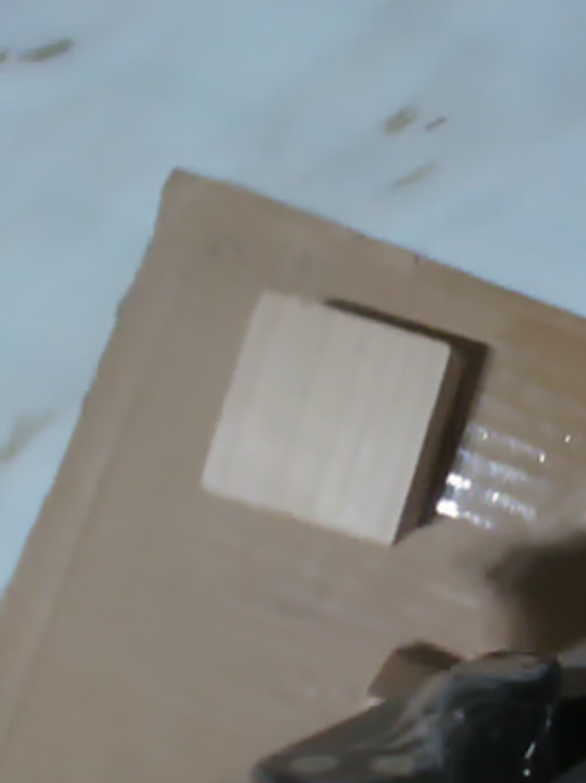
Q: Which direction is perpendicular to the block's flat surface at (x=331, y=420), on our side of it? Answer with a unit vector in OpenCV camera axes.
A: (-0.23, -0.06, -0.97)
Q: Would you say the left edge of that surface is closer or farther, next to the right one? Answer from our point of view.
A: farther
